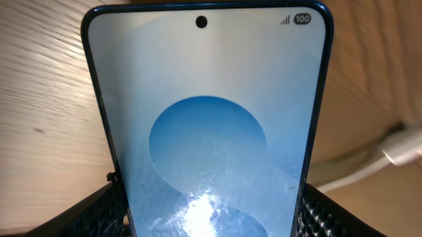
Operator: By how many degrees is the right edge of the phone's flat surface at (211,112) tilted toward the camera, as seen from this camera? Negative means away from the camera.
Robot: 4
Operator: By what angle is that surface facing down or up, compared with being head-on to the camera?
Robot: Down by 21°
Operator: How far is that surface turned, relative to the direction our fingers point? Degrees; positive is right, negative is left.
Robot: -3
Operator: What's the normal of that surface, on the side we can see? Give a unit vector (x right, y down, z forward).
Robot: [-0.06, 0.37, -0.93]
